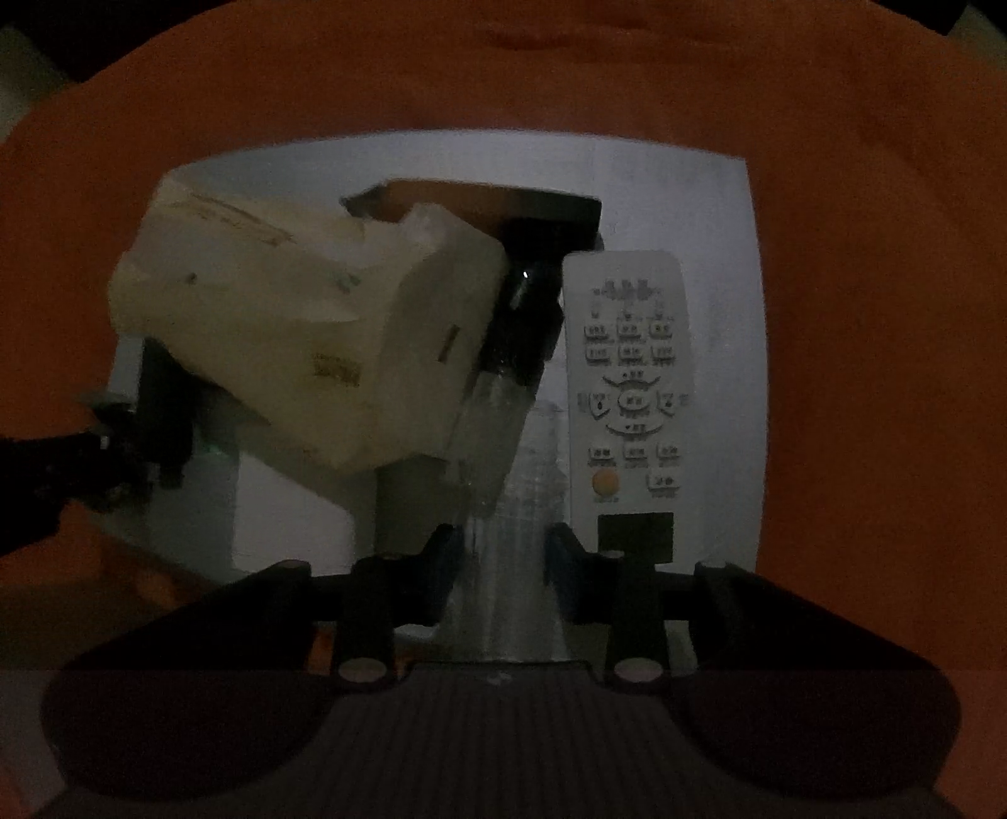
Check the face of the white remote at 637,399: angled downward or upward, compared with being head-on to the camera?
up
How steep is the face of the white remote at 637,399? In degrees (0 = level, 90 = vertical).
3°
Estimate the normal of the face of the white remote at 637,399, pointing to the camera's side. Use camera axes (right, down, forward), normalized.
[-0.11, -0.13, -0.99]
